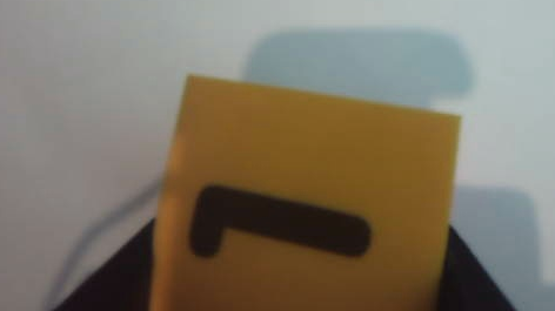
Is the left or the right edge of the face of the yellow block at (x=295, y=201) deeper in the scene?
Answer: Left
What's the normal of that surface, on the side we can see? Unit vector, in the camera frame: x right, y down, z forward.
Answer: (-0.23, -0.06, -0.97)
